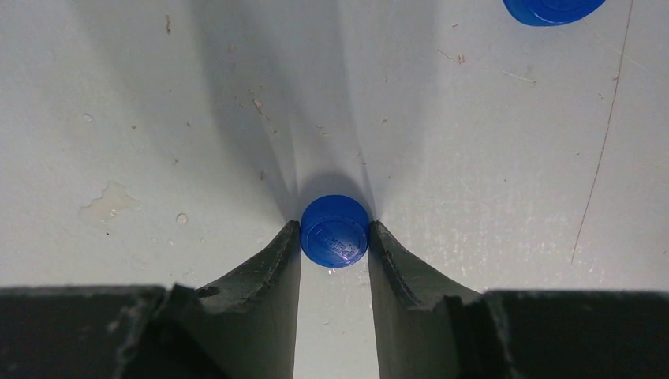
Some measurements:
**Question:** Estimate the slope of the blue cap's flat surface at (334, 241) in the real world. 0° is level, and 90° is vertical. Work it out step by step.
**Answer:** Normal (right, down, forward): (0.01, 0.40, -0.92)
Up: (-0.03, 0.46, -0.88)
Result: 5 degrees

